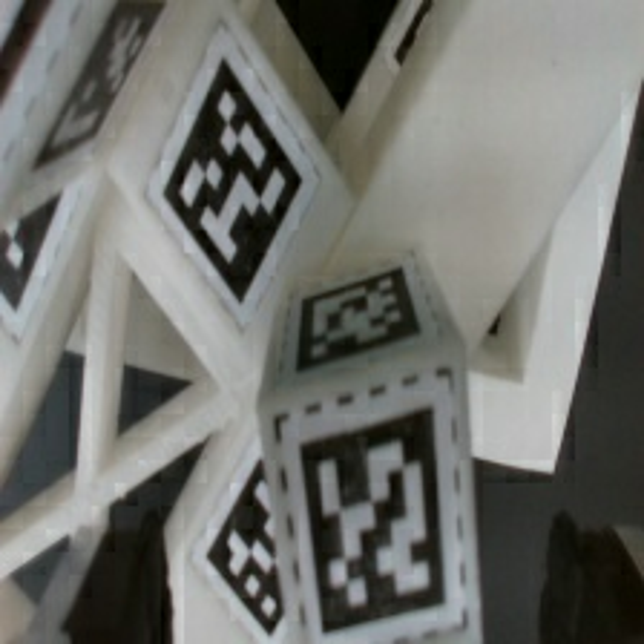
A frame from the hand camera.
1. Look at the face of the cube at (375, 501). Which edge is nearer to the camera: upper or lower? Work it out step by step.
Normal (right, down, forward): [-0.02, 0.34, -0.94]
Result: The upper edge
